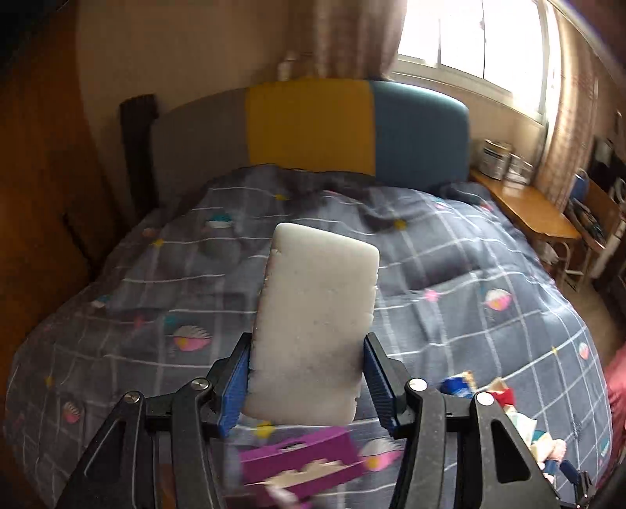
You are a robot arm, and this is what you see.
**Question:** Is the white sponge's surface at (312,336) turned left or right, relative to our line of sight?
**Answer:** right

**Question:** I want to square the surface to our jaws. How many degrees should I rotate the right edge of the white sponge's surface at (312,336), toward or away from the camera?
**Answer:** turn it toward the camera by 6 degrees

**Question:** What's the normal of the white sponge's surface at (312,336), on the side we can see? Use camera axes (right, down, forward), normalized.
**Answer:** x=0.15, y=-0.30, z=-0.94

